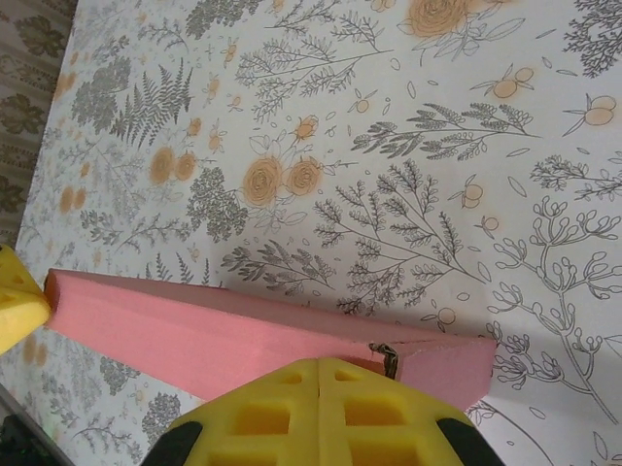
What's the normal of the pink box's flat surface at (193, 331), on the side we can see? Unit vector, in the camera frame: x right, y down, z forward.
[-0.56, -0.04, -0.83]
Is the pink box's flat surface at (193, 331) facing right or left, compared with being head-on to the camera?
Left
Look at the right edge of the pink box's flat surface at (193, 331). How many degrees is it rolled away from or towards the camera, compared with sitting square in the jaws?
Towards the camera by 34 deg
